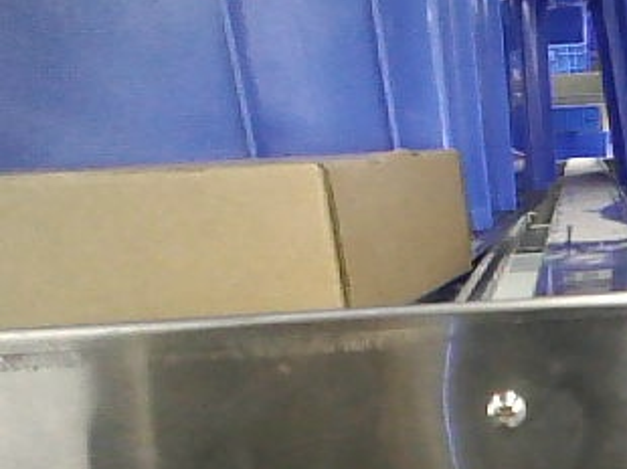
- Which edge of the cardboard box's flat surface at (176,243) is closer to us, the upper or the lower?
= The upper edge
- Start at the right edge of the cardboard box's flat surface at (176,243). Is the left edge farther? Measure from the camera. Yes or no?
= Yes
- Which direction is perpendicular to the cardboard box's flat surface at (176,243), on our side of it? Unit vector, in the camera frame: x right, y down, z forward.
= [-0.34, 0.14, -0.93]
